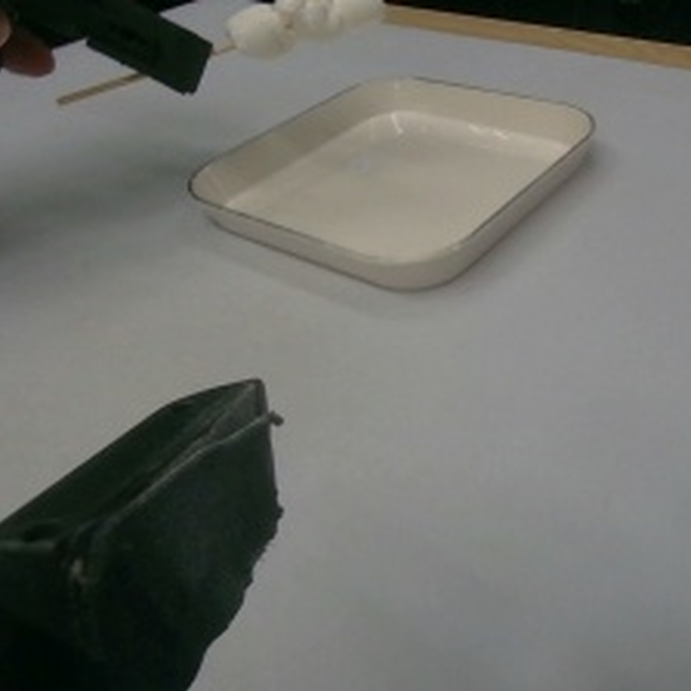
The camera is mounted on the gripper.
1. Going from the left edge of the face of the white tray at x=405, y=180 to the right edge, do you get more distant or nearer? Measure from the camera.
nearer
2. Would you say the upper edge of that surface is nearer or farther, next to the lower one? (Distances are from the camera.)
farther
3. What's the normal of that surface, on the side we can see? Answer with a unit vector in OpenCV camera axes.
(-0.24, -0.74, -0.62)
